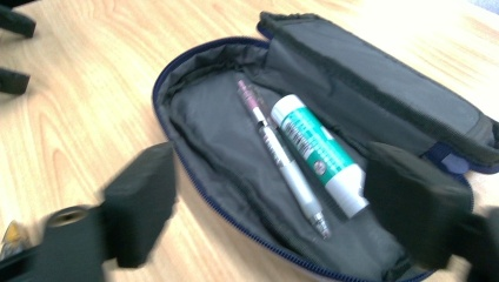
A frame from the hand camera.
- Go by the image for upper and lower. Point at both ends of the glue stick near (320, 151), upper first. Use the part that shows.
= (279, 100) and (365, 208)
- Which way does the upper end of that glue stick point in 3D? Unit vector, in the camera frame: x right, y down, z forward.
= [-0.48, -0.74, 0.47]
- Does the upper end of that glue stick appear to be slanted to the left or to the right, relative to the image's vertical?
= Left.
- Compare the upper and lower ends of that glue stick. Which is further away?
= Upper.
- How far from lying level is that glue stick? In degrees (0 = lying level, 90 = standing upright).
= 0 degrees.
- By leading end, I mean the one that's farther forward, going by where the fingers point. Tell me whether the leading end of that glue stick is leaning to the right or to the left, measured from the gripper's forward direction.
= Left.
